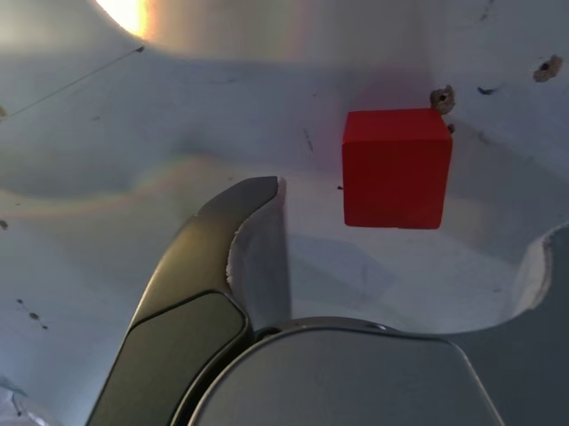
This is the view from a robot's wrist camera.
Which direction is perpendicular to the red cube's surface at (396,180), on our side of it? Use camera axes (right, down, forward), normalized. (-0.23, 0.50, -0.84)
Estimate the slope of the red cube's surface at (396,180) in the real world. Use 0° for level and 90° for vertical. 3°
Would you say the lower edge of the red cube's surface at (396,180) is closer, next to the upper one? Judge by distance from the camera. No
